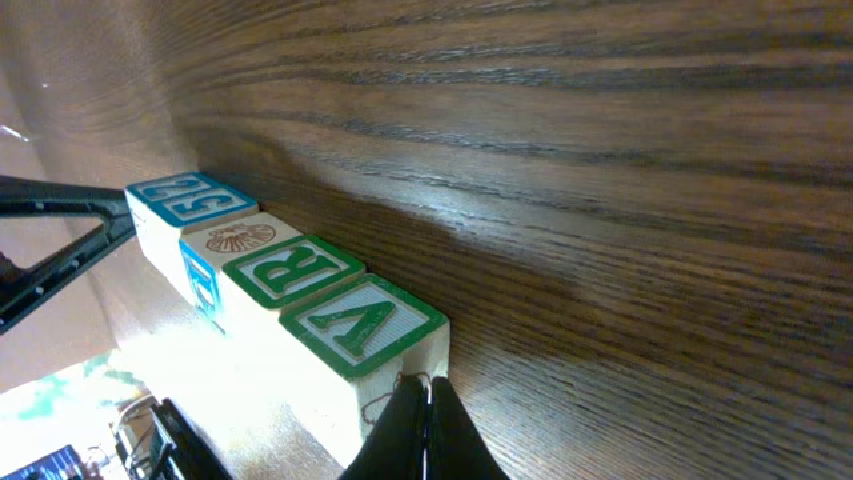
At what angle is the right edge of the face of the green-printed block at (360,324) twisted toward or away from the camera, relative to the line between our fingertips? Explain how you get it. Normal (right, down, forward): (0.01, -0.87, -0.49)
Line between the fingertips: (1.00, 0.01, 0.00)
Result: 0 degrees
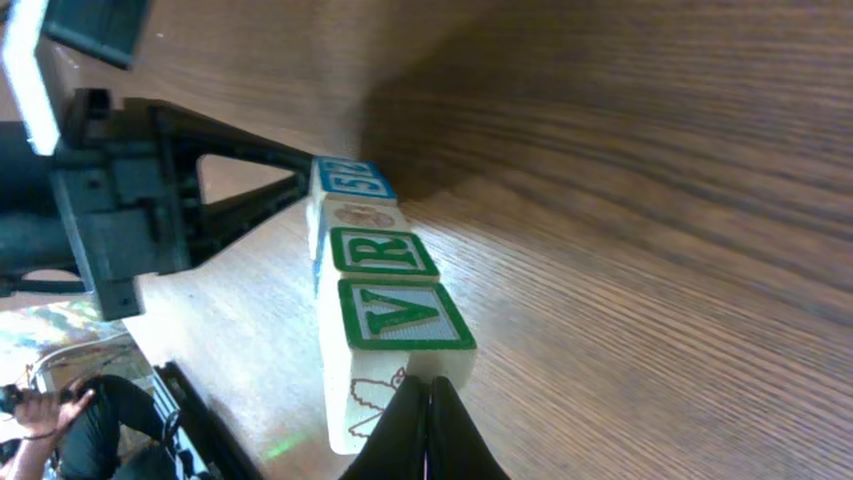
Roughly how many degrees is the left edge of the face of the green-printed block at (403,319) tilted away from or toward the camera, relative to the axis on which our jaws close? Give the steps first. Normal (right, down, forward): (0.19, -0.90, -0.40)
Line between the fingertips: (1.00, 0.01, 0.00)
Result: Toward the camera by 10 degrees
